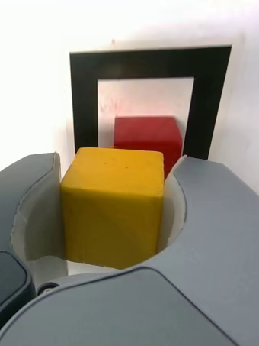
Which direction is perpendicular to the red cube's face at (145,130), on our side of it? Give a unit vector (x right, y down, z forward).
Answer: x=0.03, y=-0.83, z=-0.56
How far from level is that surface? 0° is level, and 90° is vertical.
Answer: 87 degrees.
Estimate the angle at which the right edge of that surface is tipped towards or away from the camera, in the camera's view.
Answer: Away from the camera by 6 degrees.
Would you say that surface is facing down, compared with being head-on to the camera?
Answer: No.
